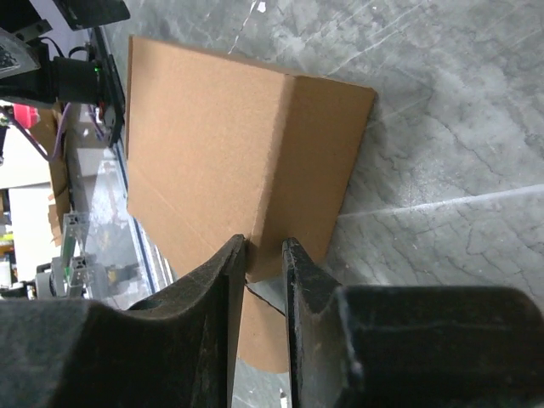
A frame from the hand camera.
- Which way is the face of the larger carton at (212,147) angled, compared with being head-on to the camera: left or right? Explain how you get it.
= Normal (right, down, forward): [-0.77, 0.11, -0.63]
Result: left
